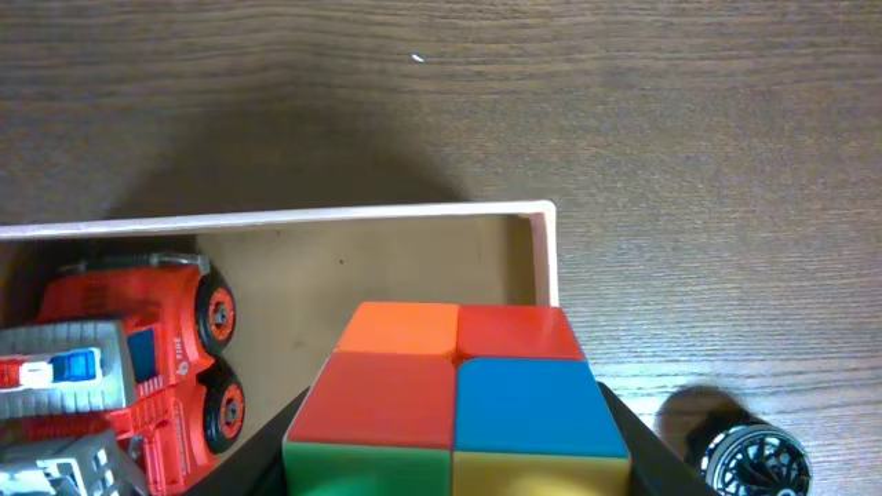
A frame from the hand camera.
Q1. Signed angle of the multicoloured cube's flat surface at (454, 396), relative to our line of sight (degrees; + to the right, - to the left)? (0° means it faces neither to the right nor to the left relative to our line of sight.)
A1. 5

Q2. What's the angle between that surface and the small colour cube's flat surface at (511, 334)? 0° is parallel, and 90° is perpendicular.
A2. 0 degrees

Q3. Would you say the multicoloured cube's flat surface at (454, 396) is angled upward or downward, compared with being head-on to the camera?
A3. upward

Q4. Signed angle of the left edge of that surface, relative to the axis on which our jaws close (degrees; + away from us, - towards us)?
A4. -2

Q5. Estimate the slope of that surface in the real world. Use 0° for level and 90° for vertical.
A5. 71 degrees

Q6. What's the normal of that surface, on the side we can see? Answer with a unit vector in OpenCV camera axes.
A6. [0.04, -0.93, -0.38]

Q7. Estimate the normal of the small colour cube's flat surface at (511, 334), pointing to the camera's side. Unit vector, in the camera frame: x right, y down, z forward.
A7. [0.04, -0.92, -0.38]

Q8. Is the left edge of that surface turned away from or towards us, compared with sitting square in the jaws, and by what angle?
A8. 2 degrees towards us

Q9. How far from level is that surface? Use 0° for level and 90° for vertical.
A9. 70 degrees

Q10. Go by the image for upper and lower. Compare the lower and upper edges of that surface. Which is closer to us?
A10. the lower edge

